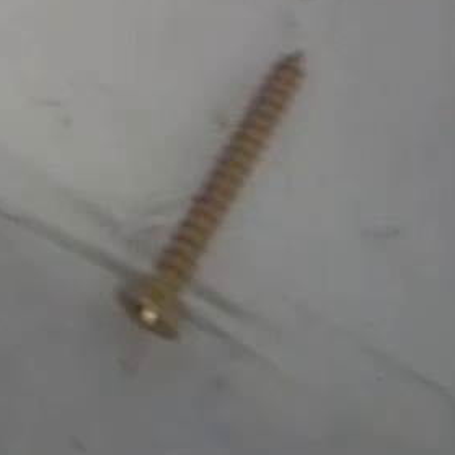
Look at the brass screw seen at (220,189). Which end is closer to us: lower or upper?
Lower
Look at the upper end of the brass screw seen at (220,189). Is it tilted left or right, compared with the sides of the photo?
Right
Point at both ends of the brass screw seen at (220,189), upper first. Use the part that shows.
(299,54) and (140,325)
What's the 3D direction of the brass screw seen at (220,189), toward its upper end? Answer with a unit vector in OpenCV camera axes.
(0.49, -0.78, 0.39)
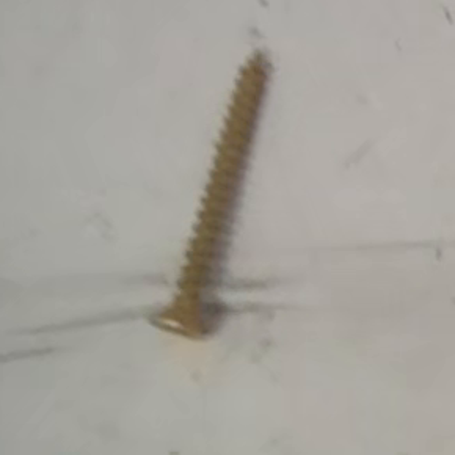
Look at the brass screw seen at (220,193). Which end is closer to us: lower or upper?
Lower
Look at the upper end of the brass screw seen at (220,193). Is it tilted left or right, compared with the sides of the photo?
Right
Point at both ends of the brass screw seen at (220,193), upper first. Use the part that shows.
(259,50) and (183,335)
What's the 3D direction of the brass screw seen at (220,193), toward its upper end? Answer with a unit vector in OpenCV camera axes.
(0.26, -0.93, 0.24)
